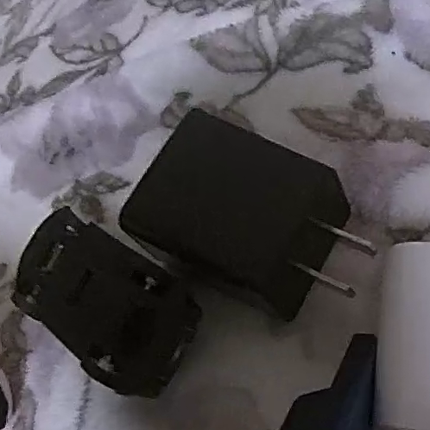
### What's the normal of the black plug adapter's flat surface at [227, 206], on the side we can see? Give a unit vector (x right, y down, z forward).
[-0.37, -0.42, -0.83]

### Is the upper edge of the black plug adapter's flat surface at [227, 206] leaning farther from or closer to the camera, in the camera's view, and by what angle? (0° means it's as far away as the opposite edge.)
27° farther.

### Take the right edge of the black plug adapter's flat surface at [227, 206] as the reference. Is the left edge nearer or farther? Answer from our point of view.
Farther.

